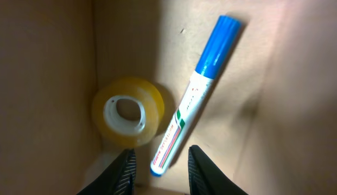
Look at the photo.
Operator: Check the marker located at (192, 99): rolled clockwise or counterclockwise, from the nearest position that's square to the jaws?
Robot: CW
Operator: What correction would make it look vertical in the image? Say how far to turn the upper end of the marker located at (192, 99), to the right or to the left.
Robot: turn it 27° left
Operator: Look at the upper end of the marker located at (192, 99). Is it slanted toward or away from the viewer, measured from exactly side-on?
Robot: toward
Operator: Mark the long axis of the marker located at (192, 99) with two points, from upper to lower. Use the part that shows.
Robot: (233, 18) and (153, 175)
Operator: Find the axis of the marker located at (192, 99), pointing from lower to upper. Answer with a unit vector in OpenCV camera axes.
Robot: x=0.37, y=-0.84, z=-0.40
